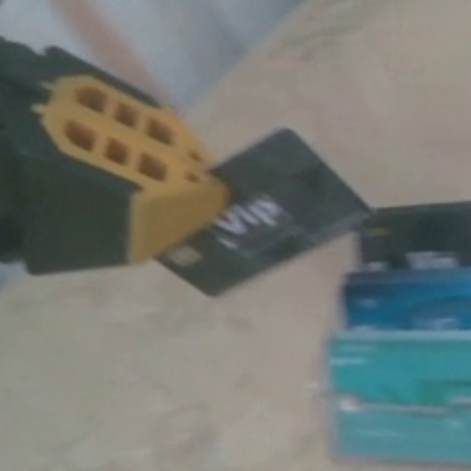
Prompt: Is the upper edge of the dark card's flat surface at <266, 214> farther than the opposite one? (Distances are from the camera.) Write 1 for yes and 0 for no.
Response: 0

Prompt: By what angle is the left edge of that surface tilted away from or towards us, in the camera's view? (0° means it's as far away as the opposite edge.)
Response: 7° away.

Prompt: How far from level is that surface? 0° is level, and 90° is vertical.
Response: 88°.

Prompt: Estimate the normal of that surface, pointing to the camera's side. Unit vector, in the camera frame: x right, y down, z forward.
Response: [-0.11, 0.69, -0.71]

